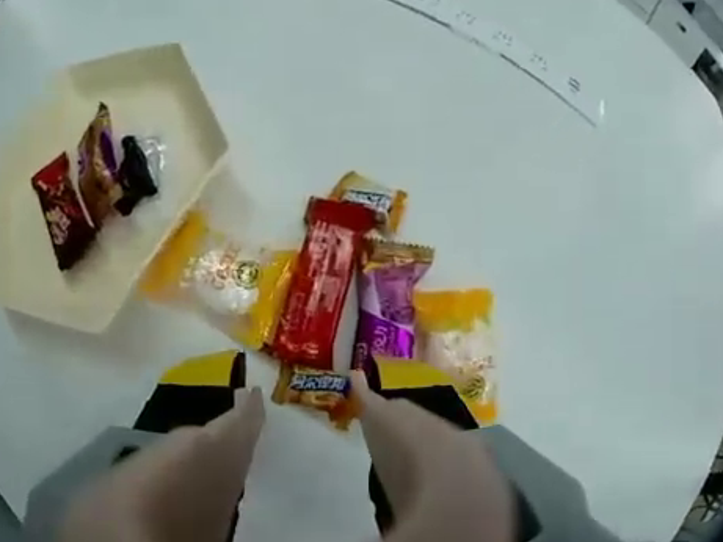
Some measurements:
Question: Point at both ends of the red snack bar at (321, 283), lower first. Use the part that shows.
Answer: (296, 365) and (343, 200)

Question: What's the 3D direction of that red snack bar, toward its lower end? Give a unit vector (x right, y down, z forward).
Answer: [-0.22, 0.93, -0.29]

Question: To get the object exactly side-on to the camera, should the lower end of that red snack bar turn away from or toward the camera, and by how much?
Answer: turn it 14 degrees away from the camera

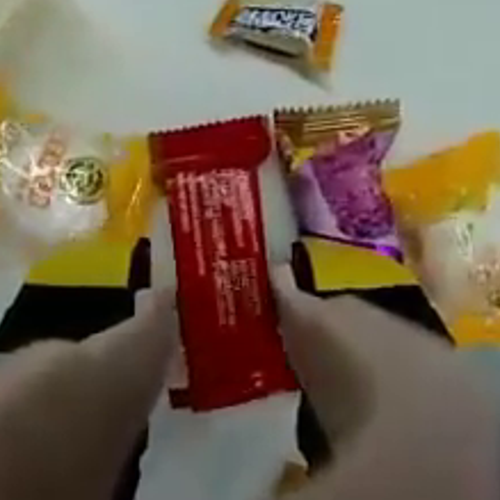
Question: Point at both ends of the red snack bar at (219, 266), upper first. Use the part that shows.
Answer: (198, 122) and (243, 407)

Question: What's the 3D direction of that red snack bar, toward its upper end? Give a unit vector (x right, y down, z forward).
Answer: [-0.16, -0.99, -0.04]

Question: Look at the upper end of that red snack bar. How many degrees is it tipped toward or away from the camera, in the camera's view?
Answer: 4 degrees toward

